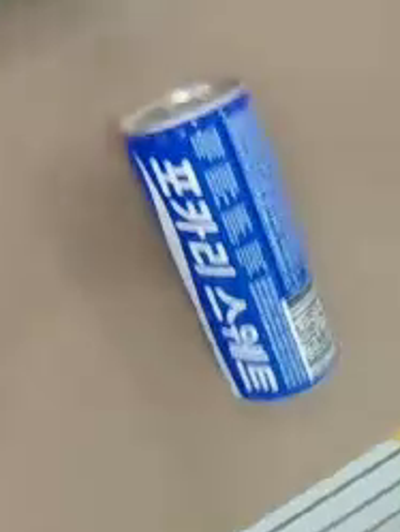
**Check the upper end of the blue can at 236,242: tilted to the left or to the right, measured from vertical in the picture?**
Left.

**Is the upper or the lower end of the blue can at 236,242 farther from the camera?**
Lower.

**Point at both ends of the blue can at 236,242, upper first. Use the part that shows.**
178,89 and 292,395

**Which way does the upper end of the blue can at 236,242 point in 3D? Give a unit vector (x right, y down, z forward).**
x=-0.34, y=-0.86, z=-0.37

